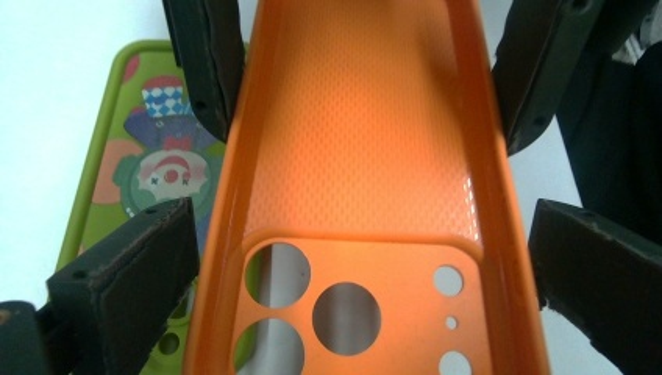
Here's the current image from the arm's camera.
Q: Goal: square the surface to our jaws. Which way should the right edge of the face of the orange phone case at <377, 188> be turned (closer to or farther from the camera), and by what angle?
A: turn it 1° farther from the camera
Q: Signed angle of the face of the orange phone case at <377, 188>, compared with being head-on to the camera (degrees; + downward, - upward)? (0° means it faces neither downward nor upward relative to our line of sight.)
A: -24
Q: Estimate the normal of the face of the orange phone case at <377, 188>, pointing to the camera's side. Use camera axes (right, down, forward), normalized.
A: (-0.01, -0.40, -0.92)
